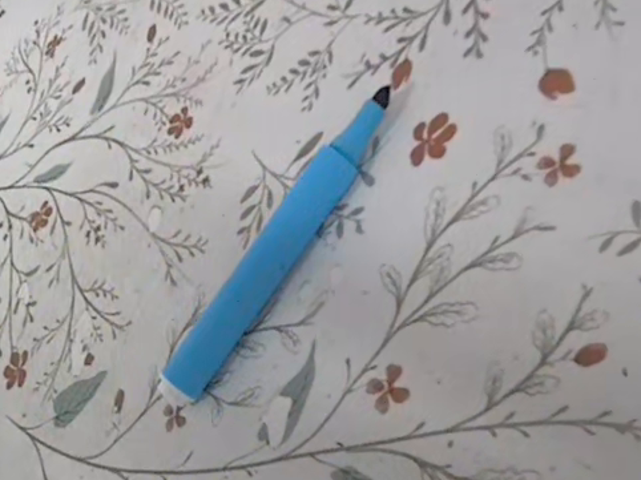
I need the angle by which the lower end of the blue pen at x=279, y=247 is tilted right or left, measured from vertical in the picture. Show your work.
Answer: Ends: lower x=175, y=395; upper x=391, y=88
Result: 35° left
